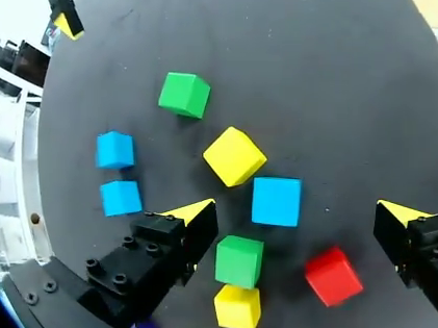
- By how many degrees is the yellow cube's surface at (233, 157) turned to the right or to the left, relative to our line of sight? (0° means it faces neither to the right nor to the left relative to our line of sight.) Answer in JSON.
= {"direction": "left", "degrees": 19}
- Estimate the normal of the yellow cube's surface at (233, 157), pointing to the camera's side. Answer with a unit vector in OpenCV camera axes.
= [-0.39, -0.05, -0.92]
